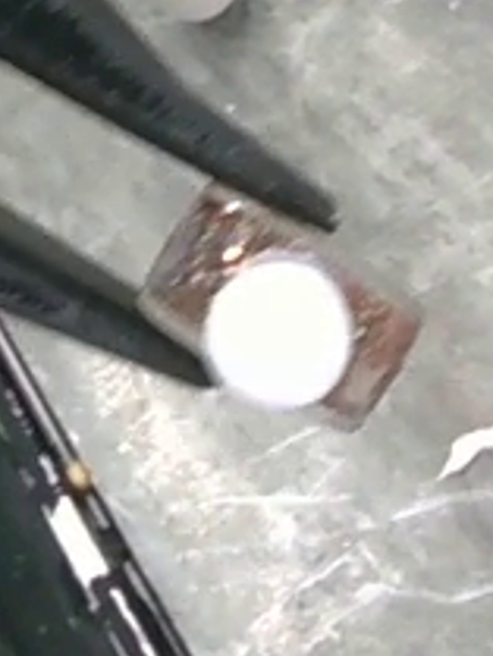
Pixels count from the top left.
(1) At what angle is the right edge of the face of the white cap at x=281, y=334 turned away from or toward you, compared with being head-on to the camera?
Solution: 8 degrees toward me
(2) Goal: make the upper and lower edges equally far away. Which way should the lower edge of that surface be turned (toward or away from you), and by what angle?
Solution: Turn it 2 degrees toward me
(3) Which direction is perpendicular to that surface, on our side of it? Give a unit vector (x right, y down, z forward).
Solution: x=-0.16, y=0.03, z=-0.99
